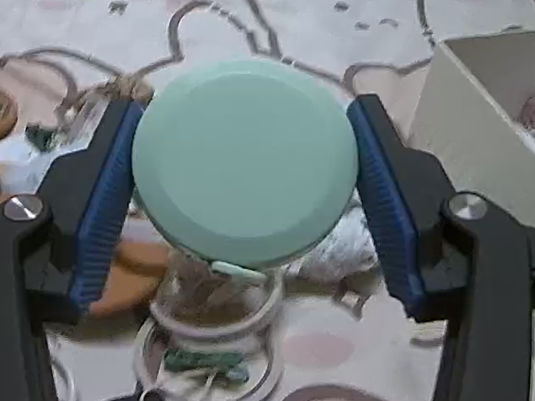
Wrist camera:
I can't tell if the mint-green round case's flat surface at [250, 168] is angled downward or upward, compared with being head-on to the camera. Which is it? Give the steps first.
Normal (right, down, forward): x=0.06, y=-0.13, z=-0.99
Result: Upward.

